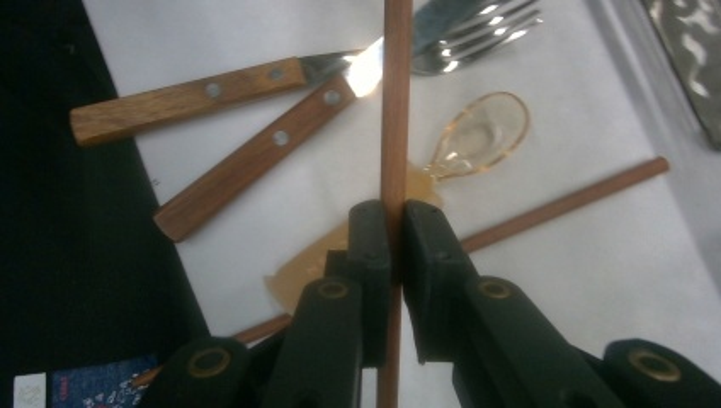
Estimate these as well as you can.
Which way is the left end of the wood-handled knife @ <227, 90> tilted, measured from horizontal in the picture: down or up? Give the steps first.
Ends: left <71, 130>; right <359, 57>
Result: Down.

